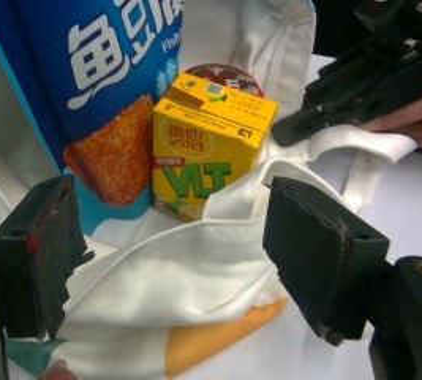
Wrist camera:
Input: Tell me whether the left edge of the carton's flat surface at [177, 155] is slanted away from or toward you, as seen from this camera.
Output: away
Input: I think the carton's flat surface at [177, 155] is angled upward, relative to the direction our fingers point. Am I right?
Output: nope
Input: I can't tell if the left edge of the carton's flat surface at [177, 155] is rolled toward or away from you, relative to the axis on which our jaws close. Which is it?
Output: away
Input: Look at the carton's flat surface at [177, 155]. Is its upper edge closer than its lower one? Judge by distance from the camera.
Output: yep
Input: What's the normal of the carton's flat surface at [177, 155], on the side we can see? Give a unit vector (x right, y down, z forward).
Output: [-0.36, 0.71, -0.60]
